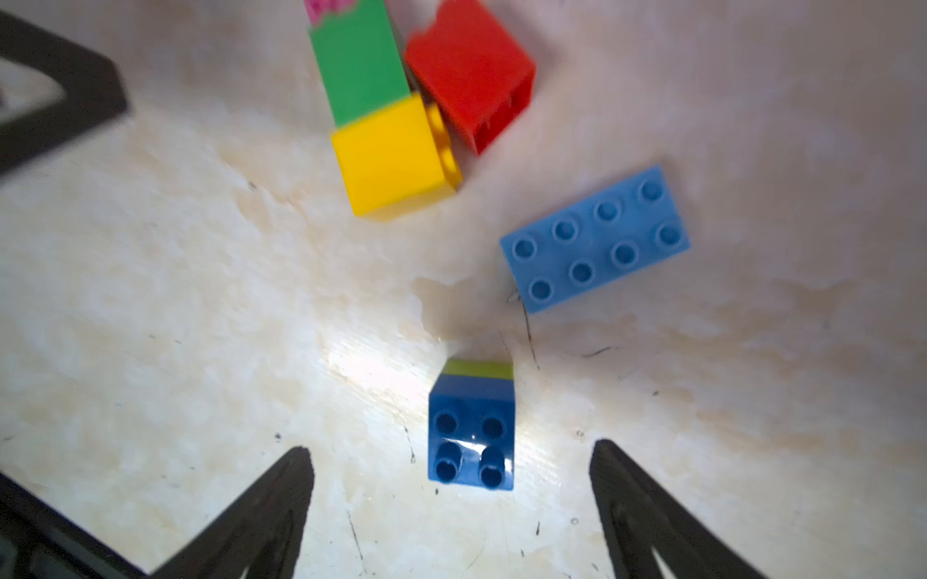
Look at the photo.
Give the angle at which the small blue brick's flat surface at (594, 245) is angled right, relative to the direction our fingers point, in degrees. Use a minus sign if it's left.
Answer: -12
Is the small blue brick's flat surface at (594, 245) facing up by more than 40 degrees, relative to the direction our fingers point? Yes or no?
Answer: No.
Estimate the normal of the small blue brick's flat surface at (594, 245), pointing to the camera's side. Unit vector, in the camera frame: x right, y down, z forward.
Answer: x=-0.16, y=0.04, z=-0.99
